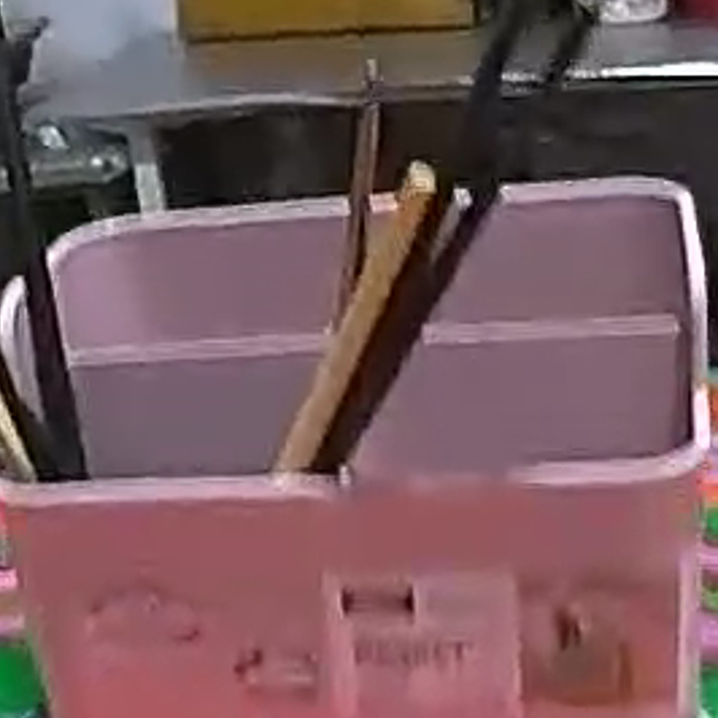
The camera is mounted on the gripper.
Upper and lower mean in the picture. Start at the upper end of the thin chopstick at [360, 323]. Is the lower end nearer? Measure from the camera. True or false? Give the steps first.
Ends: lower [287, 477]; upper [432, 169]
Axis, upper to lower (right, down, forward): [-0.36, 0.75, 0.55]
Result: false
